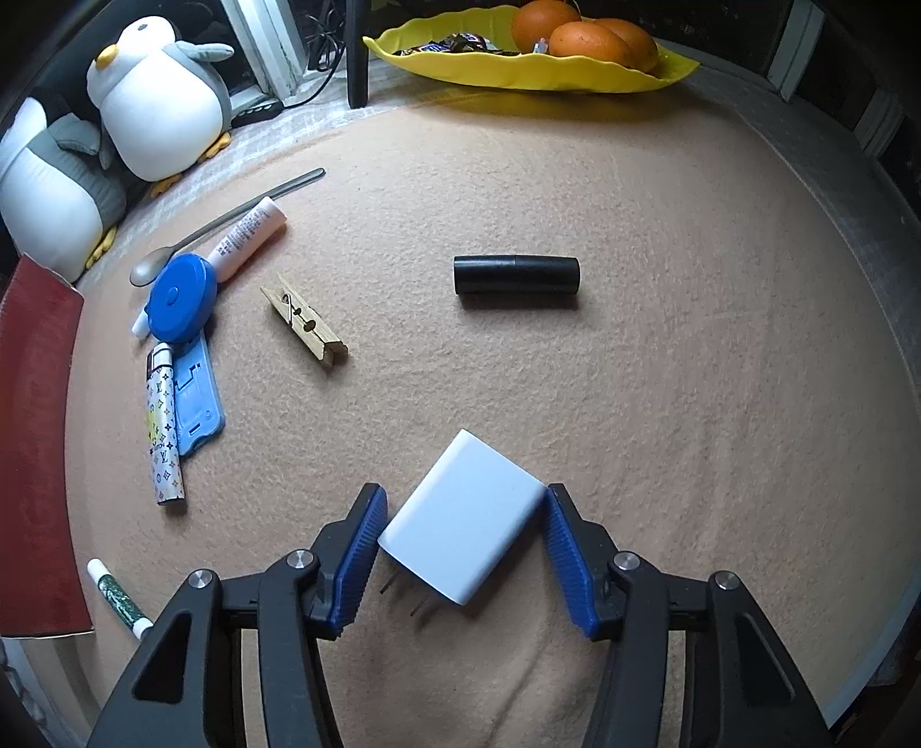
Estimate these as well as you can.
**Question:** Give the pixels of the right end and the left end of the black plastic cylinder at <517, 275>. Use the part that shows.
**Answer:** <580, 277> and <453, 276>

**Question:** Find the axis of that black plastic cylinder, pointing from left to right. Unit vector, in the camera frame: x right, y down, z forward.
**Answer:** (1.00, -0.01, -0.07)

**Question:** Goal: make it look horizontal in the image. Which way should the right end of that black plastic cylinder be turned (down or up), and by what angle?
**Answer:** 0 degrees

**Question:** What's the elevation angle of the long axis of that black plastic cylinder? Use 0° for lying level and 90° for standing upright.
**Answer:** 0 degrees

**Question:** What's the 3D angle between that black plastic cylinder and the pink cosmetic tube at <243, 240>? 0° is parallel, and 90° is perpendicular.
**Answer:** 45 degrees

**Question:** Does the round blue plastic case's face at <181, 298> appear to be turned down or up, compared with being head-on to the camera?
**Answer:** up

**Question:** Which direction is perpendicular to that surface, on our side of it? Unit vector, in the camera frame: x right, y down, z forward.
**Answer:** (0.05, -0.12, -0.99)

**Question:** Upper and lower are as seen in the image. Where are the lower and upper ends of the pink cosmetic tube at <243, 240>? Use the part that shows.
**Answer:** <211, 276> and <279, 206>

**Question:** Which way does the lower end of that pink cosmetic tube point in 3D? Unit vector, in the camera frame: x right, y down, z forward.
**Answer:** (-0.70, 0.70, -0.11)

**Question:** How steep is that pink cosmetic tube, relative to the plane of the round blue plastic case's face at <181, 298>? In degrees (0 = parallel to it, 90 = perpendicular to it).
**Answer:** 0 degrees

